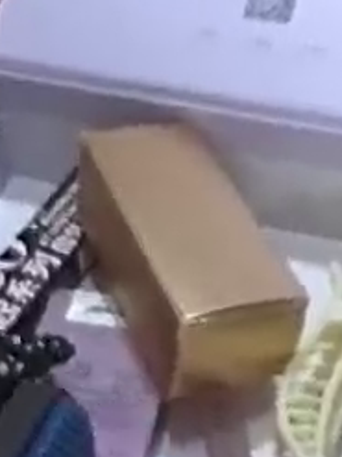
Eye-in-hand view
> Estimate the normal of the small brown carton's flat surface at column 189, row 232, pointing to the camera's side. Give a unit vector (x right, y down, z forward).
x=0.07, y=-0.76, z=-0.65
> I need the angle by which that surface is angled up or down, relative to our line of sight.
49° up
